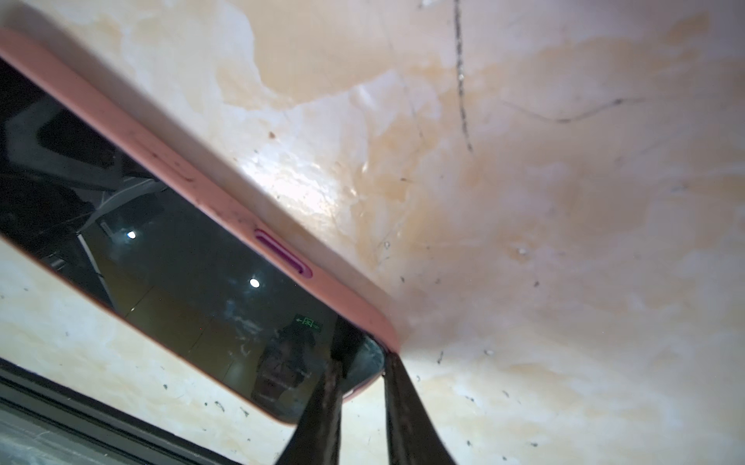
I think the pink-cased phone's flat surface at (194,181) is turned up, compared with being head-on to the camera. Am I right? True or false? True.
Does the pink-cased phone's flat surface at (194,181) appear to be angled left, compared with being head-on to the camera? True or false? False.
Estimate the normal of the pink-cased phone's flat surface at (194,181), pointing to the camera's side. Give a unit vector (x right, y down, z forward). [0.63, -0.61, -0.48]
